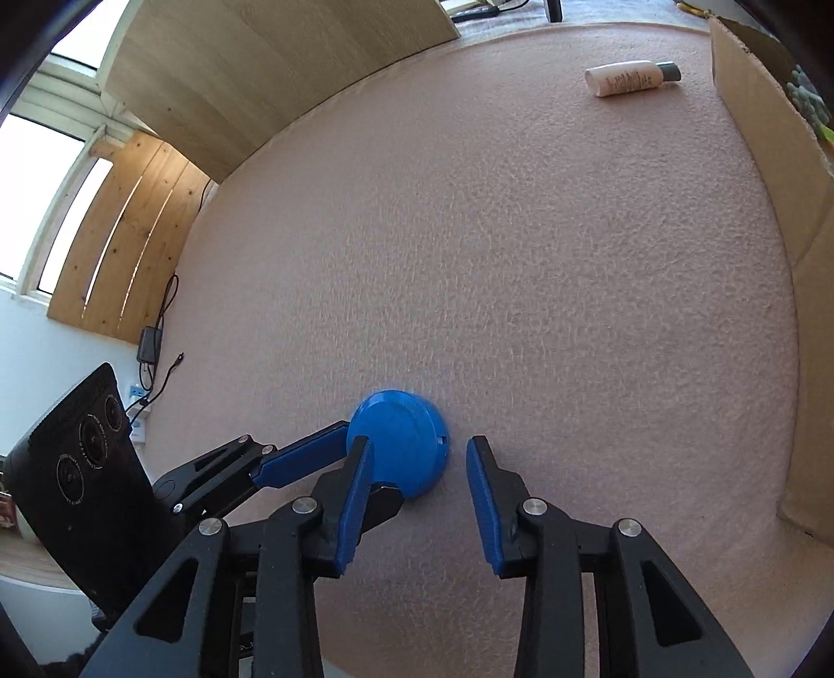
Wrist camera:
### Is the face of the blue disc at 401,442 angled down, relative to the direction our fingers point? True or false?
False.

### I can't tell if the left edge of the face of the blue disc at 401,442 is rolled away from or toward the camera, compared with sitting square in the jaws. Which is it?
Away.

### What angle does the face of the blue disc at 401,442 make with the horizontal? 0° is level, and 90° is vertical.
7 degrees.

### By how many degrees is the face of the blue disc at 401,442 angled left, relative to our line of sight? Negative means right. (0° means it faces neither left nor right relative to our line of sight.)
28

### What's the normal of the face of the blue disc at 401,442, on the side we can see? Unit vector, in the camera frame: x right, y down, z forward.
x=-0.42, y=-0.23, z=-0.88

